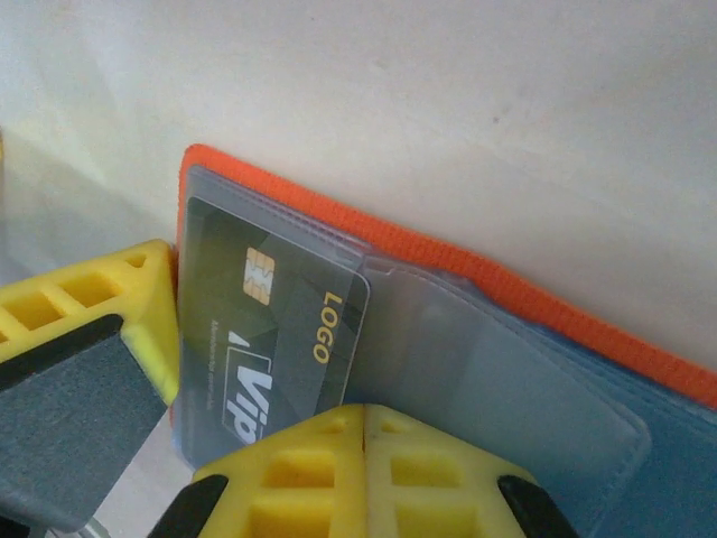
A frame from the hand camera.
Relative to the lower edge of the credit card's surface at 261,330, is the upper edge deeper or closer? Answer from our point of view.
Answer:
closer
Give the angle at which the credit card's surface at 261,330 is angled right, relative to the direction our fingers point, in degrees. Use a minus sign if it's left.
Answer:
-31
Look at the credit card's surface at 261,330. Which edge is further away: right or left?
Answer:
left
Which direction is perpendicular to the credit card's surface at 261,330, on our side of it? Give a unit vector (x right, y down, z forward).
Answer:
[-0.51, 0.25, -0.82]
